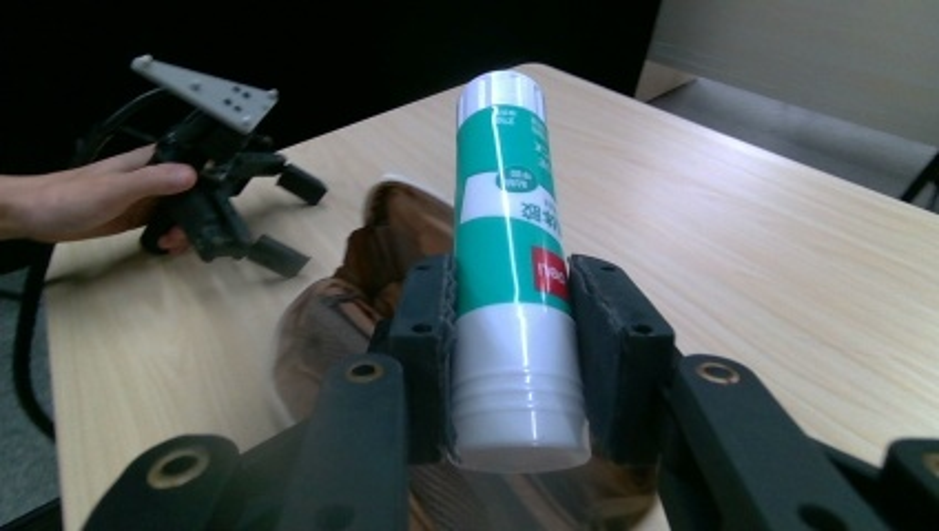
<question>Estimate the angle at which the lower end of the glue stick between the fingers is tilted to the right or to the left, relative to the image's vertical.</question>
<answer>4 degrees to the right</answer>
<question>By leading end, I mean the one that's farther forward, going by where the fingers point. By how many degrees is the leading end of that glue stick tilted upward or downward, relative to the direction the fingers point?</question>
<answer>39 degrees upward</answer>
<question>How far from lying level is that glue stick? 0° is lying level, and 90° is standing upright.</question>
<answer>13 degrees</answer>
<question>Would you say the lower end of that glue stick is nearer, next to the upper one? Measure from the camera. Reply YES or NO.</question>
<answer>YES</answer>
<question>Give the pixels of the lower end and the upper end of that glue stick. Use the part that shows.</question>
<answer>column 525, row 472 and column 495, row 71</answer>
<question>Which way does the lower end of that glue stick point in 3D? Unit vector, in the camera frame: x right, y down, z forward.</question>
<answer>(0.01, 0.83, -0.56)</answer>
